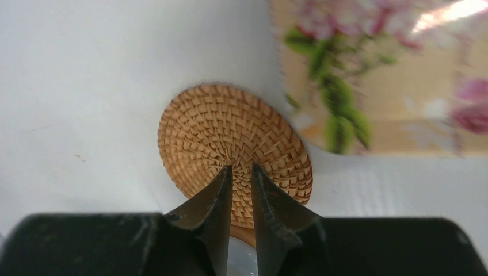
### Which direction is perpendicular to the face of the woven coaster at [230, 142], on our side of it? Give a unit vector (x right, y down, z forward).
[-0.38, 0.45, -0.81]

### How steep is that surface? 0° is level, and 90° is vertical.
2 degrees

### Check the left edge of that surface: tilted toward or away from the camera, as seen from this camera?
away

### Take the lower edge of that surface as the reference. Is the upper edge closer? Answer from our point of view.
yep

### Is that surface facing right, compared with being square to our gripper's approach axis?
nope

